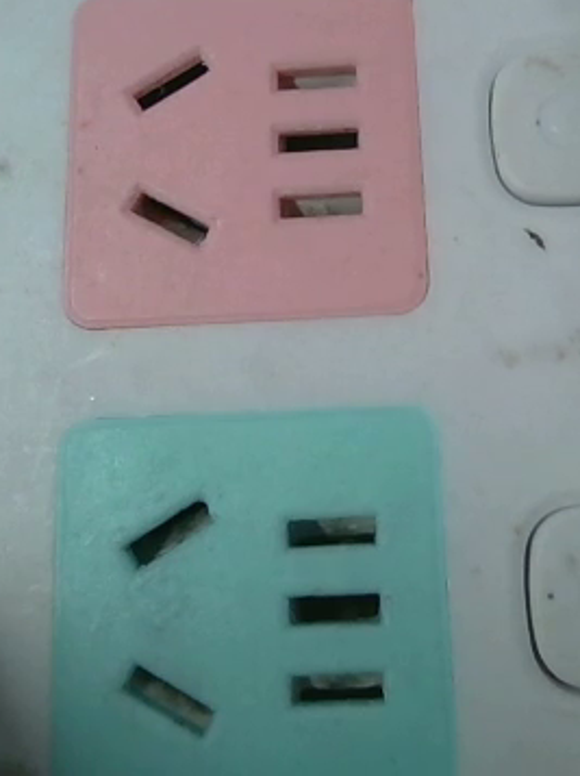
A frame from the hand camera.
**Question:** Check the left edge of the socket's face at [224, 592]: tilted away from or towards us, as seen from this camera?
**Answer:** Away

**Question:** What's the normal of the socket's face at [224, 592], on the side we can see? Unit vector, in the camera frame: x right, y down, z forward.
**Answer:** [-0.15, -0.05, -0.99]

